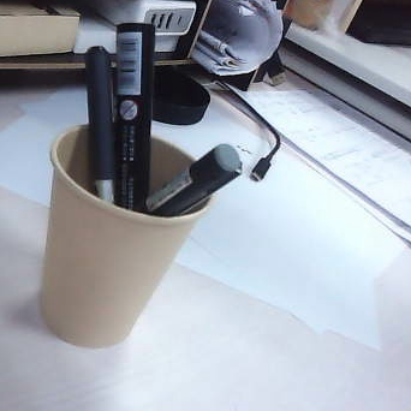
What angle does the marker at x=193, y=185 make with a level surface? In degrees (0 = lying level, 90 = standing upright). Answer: 62 deg.
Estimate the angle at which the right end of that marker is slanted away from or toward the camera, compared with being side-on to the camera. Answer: 30 deg toward the camera.
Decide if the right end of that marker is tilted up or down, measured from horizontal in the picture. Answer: Up.
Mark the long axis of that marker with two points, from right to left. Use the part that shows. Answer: x=238, y=154 and x=150, y=215
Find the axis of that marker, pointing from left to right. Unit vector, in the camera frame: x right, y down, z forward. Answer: [0.72, -0.47, -0.50]
